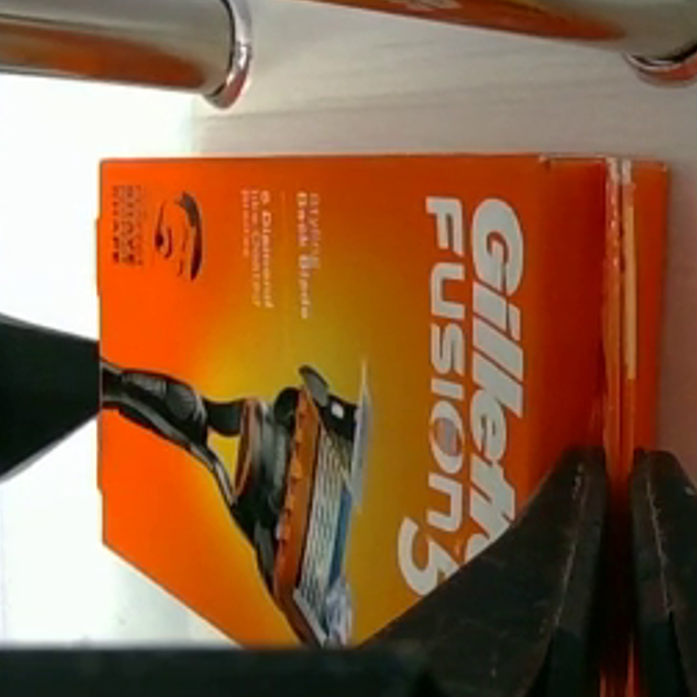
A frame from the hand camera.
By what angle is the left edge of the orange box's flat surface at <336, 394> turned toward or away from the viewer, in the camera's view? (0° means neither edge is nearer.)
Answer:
61° away from the viewer.
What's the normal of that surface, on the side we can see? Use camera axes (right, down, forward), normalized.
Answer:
(-0.87, 0.07, -0.50)
